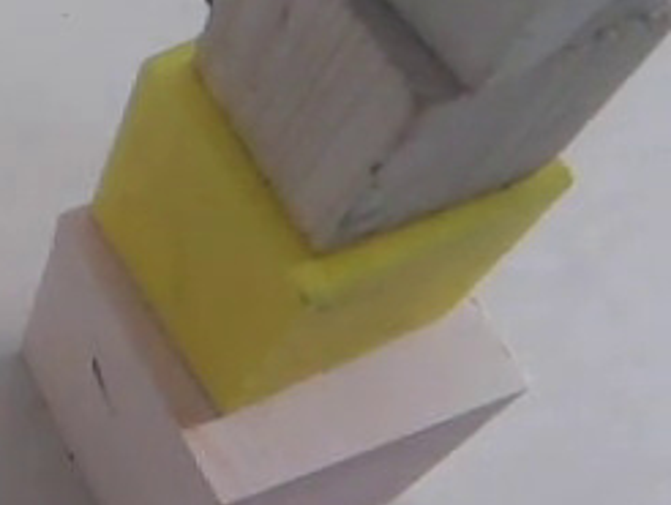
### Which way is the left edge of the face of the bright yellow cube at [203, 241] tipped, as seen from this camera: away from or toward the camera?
away

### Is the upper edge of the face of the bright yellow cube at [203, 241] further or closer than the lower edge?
closer

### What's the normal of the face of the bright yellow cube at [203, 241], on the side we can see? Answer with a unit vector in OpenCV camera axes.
x=-0.77, y=0.37, z=-0.52

